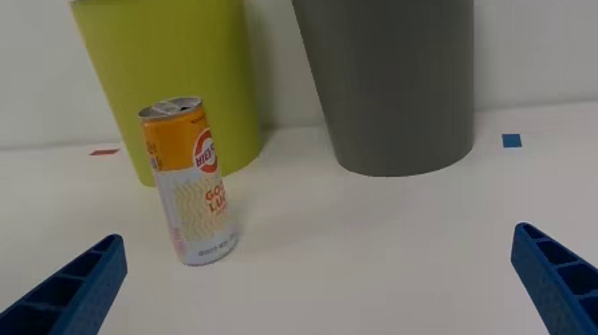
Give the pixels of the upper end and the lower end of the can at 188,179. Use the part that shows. 169,99 and 208,262
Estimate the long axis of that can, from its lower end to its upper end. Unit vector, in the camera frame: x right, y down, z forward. x=-0.17, y=-0.92, z=-0.36
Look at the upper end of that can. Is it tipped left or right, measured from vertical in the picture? Left
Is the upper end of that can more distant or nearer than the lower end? Nearer
